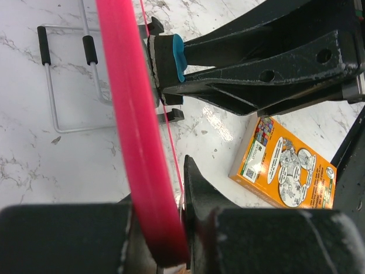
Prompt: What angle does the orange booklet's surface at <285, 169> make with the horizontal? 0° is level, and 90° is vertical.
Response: 0°

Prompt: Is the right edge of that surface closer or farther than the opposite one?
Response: farther

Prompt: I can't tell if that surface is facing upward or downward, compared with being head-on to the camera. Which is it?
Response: upward

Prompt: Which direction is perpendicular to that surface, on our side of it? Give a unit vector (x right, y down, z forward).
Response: x=0.39, y=-0.27, z=-0.88

